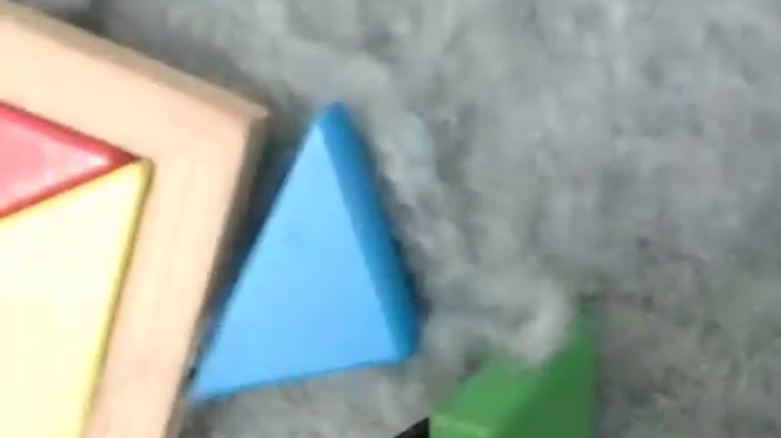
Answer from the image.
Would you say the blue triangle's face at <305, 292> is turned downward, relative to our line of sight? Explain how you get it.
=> Normal (right, down, forward): x=-0.21, y=0.24, z=-0.95
Result: yes
